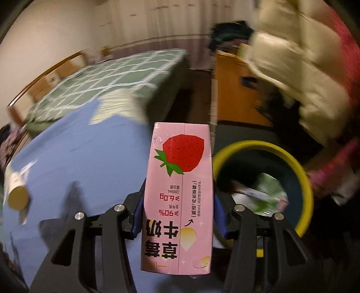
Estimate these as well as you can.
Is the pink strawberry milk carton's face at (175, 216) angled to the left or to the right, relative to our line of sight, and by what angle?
1 deg right.
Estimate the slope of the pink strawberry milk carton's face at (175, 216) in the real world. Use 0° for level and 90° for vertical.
12 deg.
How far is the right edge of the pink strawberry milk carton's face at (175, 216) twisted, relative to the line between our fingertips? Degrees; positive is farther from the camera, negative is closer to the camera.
2
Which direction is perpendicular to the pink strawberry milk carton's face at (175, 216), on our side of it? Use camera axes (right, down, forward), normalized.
(0.05, -0.50, -0.86)
